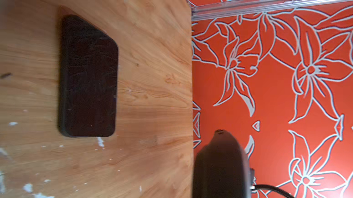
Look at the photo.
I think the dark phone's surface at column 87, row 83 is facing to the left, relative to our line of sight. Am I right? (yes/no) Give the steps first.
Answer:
Normal (right, down, forward): [0.87, -0.05, -0.49]
Result: No.
